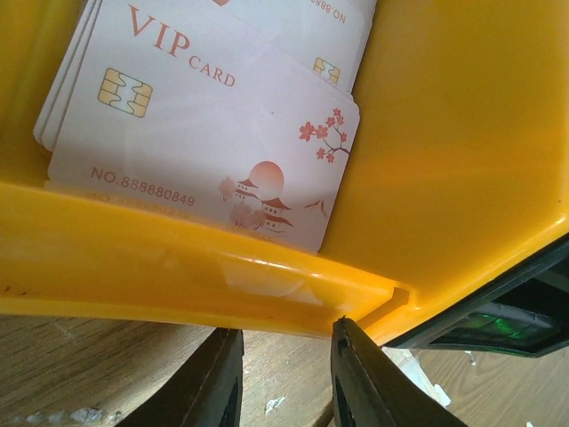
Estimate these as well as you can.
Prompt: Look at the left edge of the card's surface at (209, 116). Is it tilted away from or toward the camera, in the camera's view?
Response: toward

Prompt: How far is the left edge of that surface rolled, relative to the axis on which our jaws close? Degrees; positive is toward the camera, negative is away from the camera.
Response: 29

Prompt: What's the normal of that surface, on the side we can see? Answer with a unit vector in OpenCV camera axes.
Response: x=0.48, y=0.03, z=-0.88

